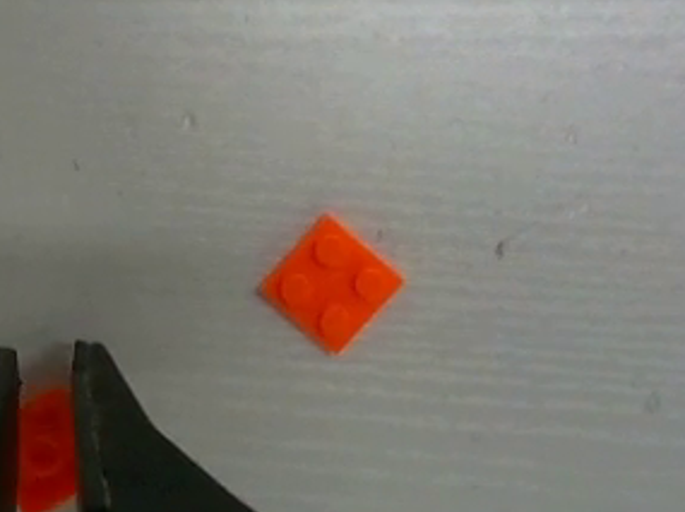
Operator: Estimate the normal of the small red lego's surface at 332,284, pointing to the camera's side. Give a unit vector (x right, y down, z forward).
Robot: x=0.12, y=0.10, z=-0.99
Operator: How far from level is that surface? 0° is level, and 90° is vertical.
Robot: 3 degrees
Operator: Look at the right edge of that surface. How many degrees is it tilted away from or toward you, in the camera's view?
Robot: 6 degrees away from me
